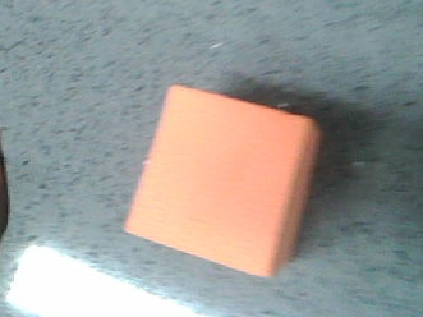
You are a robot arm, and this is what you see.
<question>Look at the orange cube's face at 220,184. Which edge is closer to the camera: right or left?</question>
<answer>right</answer>
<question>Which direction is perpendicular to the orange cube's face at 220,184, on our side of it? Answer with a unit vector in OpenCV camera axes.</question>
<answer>[-0.25, -0.06, -0.97]</answer>
